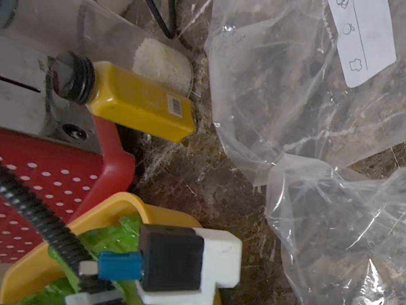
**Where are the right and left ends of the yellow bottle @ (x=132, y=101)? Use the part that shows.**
(x=195, y=127) and (x=51, y=69)

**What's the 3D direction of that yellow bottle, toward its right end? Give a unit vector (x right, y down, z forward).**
x=0.84, y=0.22, z=0.50

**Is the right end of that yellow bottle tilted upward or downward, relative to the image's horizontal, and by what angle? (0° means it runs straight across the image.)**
Down by 22°

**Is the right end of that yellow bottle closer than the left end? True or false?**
False

